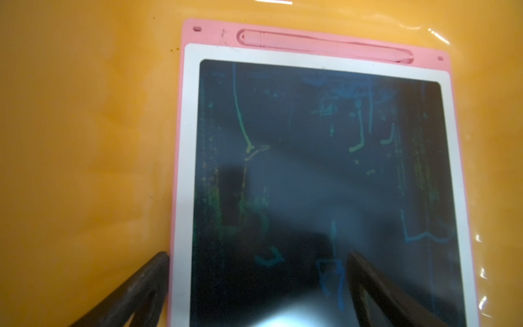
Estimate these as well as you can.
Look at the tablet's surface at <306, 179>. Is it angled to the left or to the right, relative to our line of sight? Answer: Right
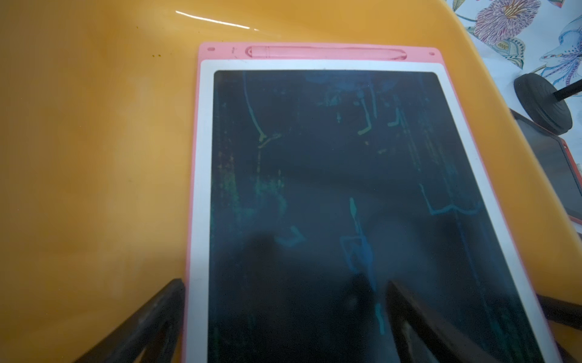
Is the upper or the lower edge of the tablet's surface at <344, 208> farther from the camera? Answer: Upper
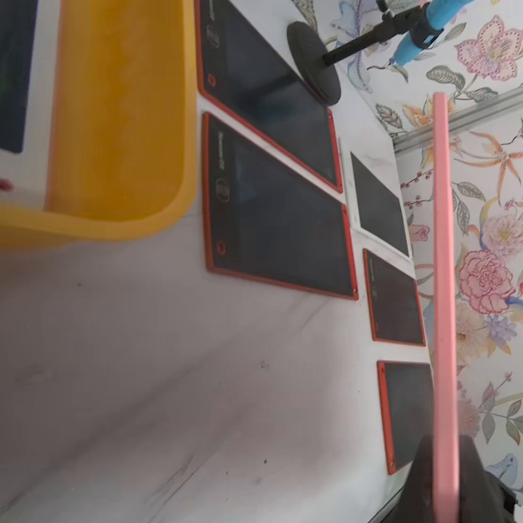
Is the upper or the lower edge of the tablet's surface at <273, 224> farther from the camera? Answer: Upper
